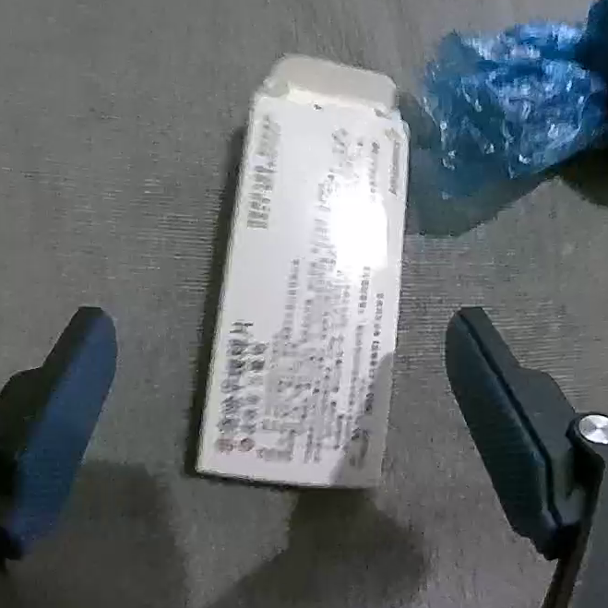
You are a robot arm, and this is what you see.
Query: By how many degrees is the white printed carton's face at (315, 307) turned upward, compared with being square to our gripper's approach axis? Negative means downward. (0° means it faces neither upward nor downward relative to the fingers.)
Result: 34
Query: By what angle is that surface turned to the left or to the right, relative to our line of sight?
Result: 15 degrees right
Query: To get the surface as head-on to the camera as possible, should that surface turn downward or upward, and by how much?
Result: turn it 5 degrees down
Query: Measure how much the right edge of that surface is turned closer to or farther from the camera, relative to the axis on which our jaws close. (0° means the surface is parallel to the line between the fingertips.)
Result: 10 degrees farther
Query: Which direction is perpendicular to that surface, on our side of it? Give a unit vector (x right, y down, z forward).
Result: x=0.23, y=-0.08, z=-0.97
